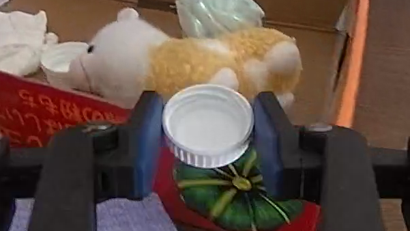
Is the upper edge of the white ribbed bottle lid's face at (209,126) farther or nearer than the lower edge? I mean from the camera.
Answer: Farther.
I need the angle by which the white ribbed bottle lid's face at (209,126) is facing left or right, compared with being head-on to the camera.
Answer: Right by 2 degrees.
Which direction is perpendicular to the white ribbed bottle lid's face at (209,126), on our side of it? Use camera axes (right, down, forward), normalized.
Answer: (0.02, -0.54, -0.84)
